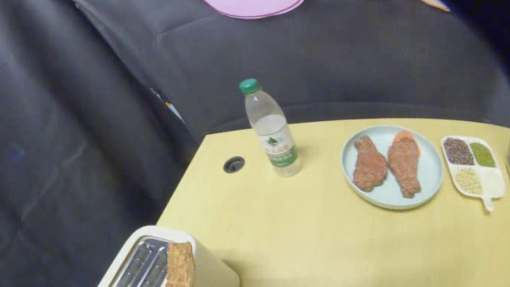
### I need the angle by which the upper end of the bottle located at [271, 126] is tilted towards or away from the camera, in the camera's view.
Towards by 25°

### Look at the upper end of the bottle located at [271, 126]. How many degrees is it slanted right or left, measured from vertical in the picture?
Left by 26°

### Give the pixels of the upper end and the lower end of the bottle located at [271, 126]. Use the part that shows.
[246, 79] and [292, 175]

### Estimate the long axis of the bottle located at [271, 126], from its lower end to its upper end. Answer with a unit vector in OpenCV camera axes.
[-0.36, -0.82, -0.45]

